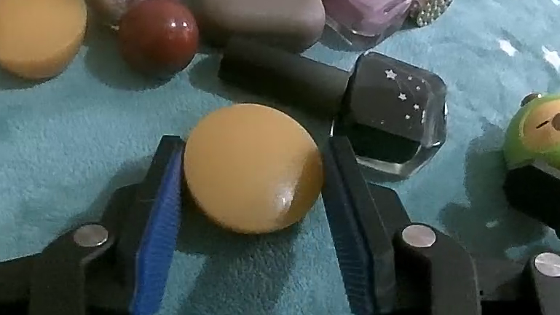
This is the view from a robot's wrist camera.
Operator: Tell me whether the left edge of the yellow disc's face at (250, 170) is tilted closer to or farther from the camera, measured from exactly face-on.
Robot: Closer.
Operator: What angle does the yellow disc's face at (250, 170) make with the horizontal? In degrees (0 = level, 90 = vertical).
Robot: 8 degrees.
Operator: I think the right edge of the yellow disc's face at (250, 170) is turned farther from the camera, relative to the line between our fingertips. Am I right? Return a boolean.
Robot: True
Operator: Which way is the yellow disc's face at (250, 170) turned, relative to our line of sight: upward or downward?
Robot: Up.
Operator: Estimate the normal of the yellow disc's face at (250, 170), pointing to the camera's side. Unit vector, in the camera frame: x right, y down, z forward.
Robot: (0.23, -0.34, -0.91)
